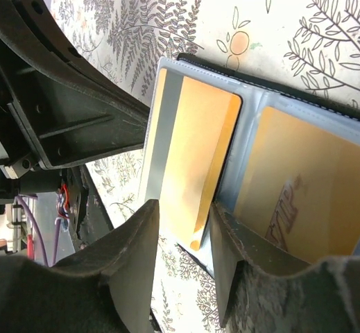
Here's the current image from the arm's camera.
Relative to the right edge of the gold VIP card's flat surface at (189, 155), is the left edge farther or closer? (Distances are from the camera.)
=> Farther.
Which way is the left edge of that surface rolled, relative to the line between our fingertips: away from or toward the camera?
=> Away.
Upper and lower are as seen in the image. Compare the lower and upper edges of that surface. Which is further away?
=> Lower.
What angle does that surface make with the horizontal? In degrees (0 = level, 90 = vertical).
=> 11°.
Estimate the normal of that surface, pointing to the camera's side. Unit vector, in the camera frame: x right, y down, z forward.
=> x=-0.74, y=0.13, z=-0.66
